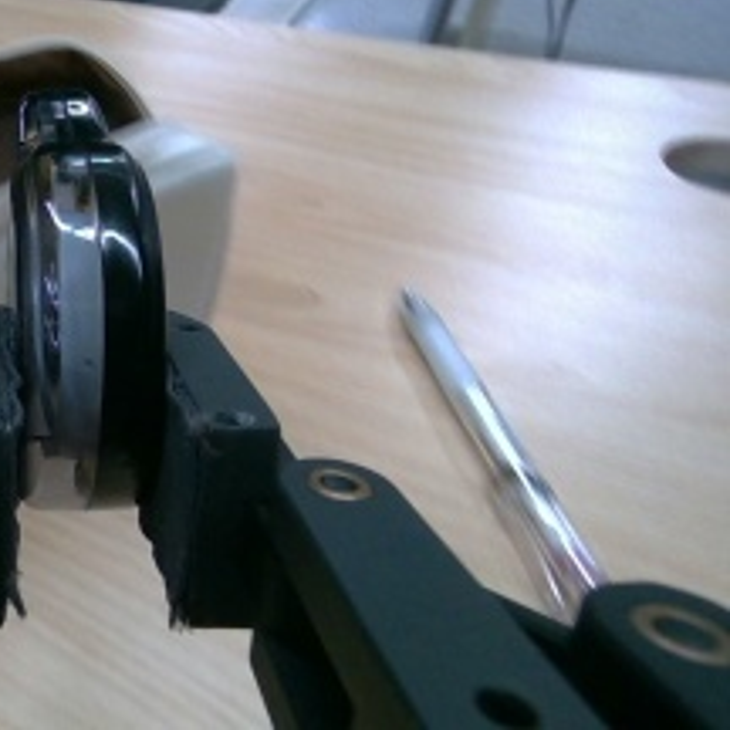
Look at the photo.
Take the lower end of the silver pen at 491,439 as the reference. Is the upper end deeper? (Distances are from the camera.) Yep
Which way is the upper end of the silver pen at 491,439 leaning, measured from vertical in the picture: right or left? Left
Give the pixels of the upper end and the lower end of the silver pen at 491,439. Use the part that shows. 405,289 and 592,615
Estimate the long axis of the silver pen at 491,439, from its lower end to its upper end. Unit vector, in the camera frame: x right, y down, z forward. (-0.34, -0.78, 0.52)
